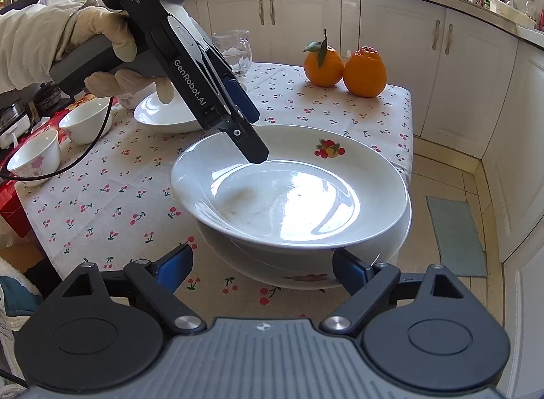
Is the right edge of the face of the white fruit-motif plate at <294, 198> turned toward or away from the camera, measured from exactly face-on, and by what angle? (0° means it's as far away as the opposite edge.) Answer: toward by 7 degrees
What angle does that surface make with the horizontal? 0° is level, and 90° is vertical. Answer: 7 degrees
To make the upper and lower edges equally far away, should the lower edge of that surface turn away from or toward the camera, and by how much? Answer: turn it away from the camera by 44 degrees
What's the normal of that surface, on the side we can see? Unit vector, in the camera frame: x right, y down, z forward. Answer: x=-0.15, y=-0.69, z=-0.71
